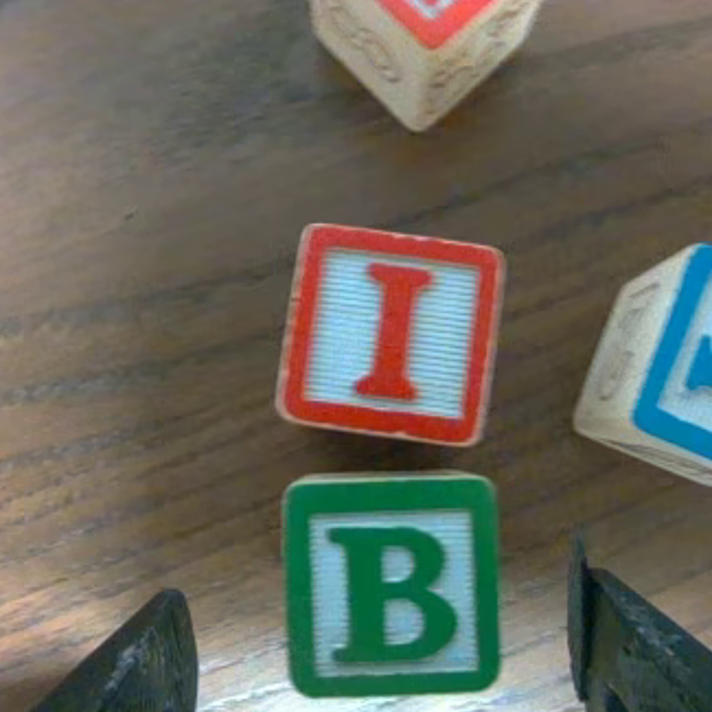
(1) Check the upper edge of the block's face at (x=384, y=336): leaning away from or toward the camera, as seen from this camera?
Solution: Away
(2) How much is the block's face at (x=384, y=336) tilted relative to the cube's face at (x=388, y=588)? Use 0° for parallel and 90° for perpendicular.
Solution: 0°
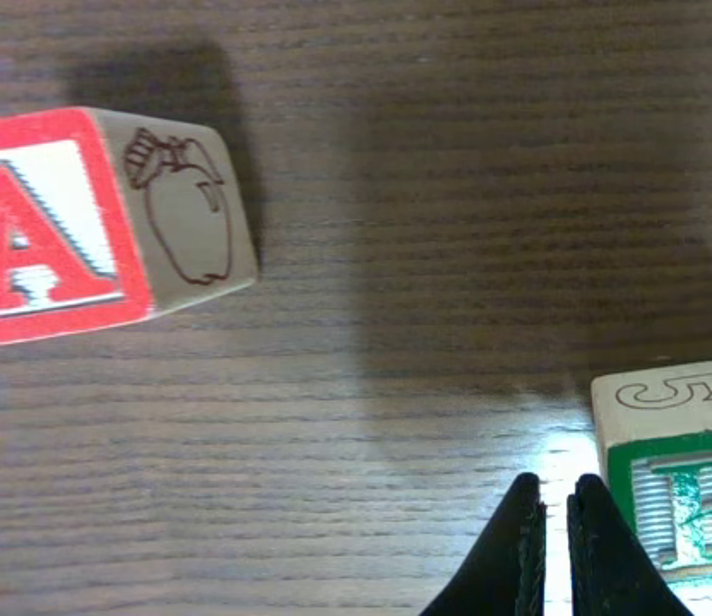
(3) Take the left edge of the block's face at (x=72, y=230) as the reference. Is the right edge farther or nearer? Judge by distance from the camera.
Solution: Nearer
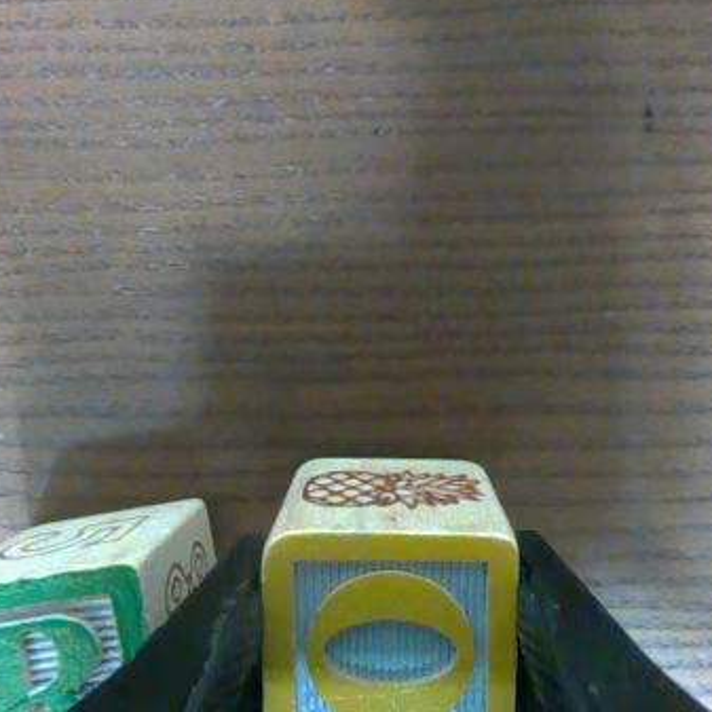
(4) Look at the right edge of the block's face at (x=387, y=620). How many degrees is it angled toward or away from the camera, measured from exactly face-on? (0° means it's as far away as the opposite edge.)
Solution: 0°
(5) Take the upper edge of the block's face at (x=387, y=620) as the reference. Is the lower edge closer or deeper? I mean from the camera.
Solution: Deeper
